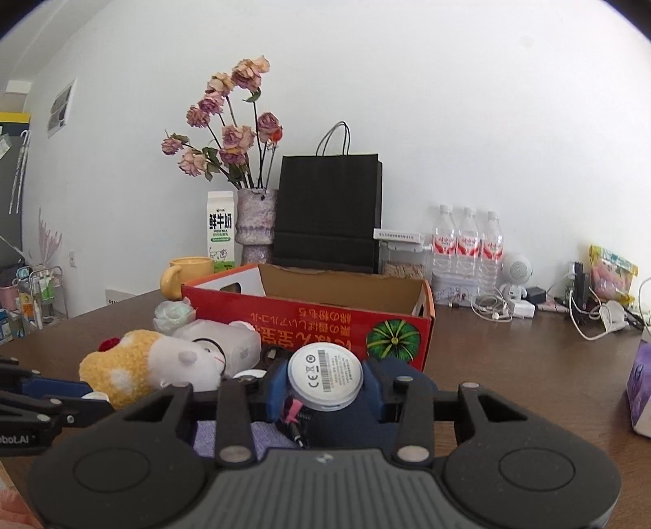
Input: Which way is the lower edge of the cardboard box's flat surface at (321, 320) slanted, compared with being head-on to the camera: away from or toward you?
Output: Away
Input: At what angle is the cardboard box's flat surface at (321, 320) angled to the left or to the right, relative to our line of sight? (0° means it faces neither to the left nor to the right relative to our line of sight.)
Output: 17 degrees left
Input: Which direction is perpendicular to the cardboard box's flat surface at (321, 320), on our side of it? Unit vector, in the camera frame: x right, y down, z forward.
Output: (-0.27, 0.16, -0.95)
